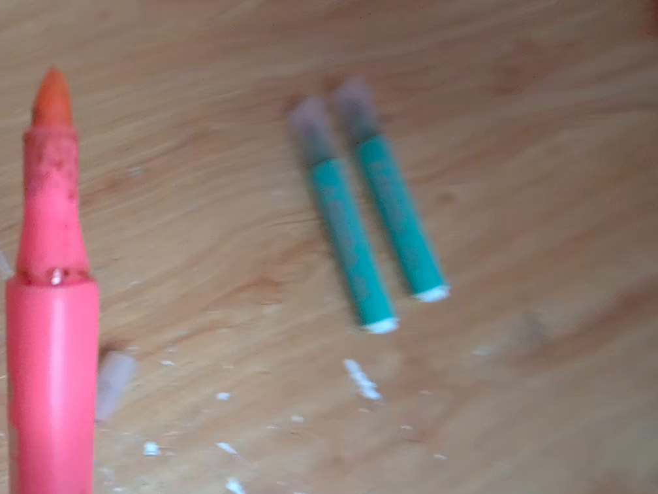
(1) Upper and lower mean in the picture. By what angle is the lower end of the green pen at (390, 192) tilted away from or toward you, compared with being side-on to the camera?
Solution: 7 degrees toward
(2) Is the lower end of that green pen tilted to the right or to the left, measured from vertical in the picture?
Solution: Right
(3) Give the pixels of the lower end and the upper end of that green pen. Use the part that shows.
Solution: (435, 301) and (344, 83)
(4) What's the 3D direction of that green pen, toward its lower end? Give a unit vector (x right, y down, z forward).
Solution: x=0.40, y=0.92, z=-0.08
